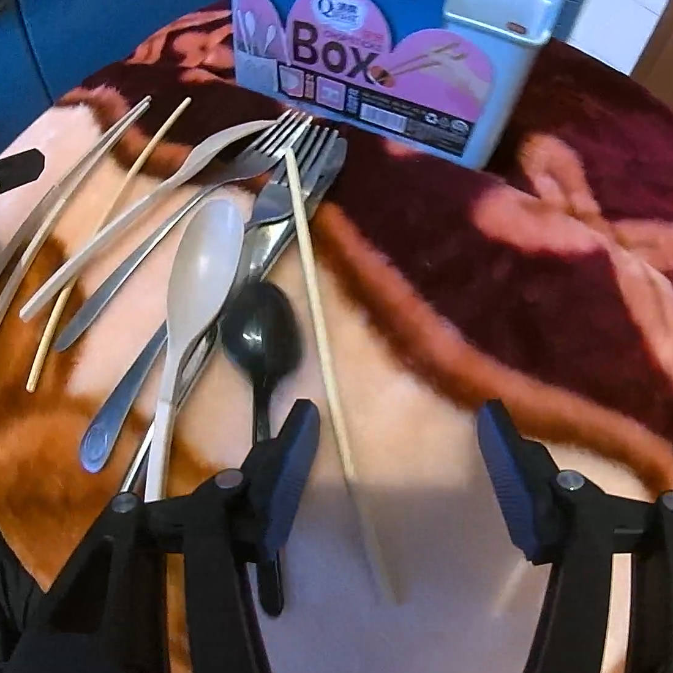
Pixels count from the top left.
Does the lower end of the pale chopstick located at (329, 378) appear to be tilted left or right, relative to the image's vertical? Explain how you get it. Ends: lower (389, 604); upper (290, 146)
Result: right
